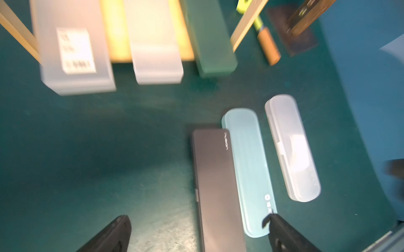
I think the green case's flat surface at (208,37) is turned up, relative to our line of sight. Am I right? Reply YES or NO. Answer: YES
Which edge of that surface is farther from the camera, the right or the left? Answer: the right edge
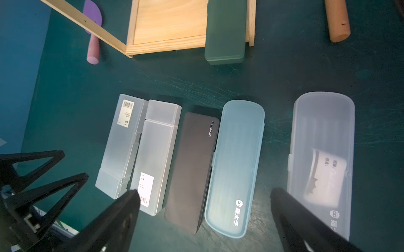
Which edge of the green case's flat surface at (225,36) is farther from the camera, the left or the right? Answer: the left edge
